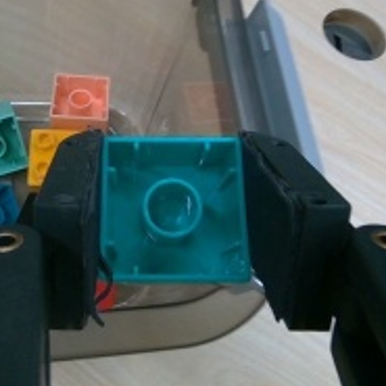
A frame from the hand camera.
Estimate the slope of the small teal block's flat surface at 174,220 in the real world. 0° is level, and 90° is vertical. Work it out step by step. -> Normal (right, down, forward): [0.10, -0.26, -0.96]
Up: [0.23, -0.35, -0.91]
Result: 9°
